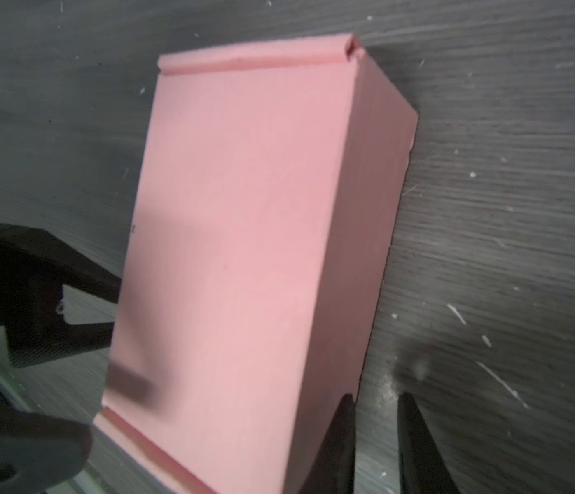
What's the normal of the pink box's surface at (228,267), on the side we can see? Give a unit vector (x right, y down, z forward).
[-0.65, -0.08, -0.75]

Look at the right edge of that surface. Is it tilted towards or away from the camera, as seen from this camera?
towards

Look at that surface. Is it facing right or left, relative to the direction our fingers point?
left

